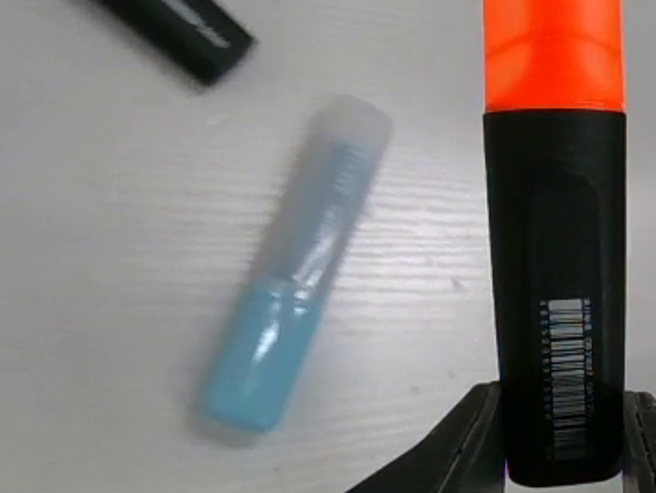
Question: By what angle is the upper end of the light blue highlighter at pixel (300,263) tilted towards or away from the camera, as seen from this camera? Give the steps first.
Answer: Ends: upper (361,101); lower (237,429)
Axis, lower to upper (right, down, forward): (0.30, -0.83, 0.48)
Result: away from the camera by 28 degrees

